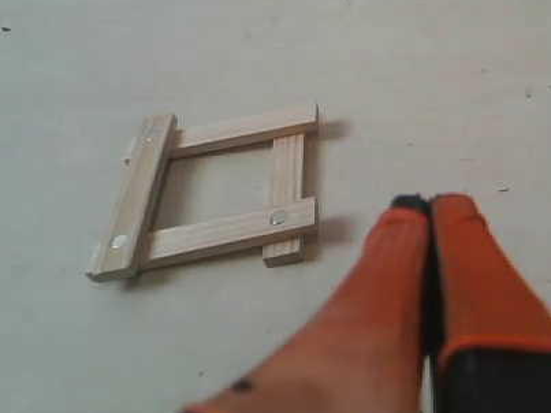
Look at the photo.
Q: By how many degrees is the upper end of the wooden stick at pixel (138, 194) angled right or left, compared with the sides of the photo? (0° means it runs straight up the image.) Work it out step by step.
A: Ends: upper (162, 111); lower (112, 283)
Result: right by 16°
